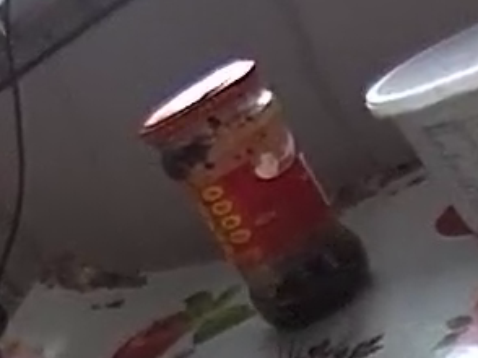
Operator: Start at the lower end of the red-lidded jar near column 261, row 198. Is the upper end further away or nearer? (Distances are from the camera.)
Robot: Nearer
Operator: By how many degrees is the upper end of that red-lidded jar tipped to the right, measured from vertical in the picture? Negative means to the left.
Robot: -30
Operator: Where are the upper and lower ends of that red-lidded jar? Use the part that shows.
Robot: column 194, row 82 and column 329, row 314
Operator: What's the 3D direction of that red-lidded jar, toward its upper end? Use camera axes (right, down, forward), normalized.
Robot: (-0.50, -0.84, -0.21)
